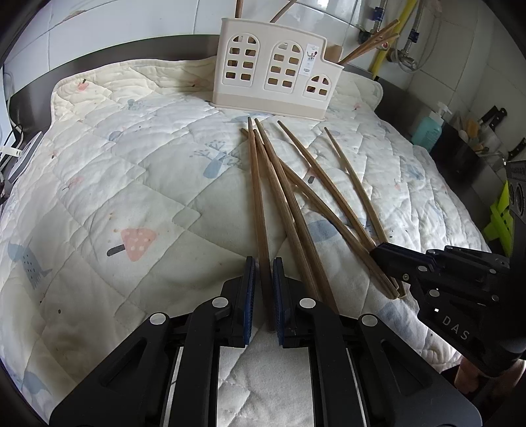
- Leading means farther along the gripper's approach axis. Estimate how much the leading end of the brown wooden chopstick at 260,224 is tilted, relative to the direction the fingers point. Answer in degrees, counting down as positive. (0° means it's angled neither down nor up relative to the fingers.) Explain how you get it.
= Ends: upper 249,117; lower 271,330
Axis, lower to upper (right, down, forward): (-0.09, -0.80, 0.59)
Fingers: (0.00, -0.27, 0.96)
Result: -38
